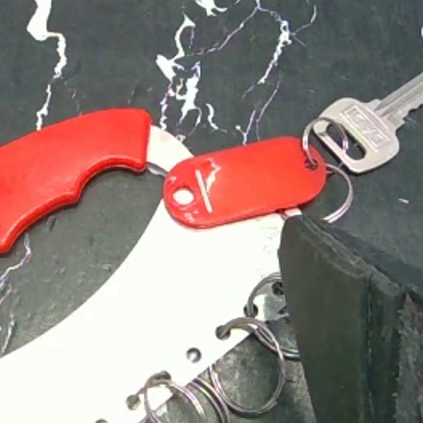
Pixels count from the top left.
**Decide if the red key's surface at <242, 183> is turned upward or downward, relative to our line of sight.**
Up

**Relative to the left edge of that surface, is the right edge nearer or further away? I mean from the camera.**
Further away

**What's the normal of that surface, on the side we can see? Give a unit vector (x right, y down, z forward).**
(0.09, -0.28, -0.96)

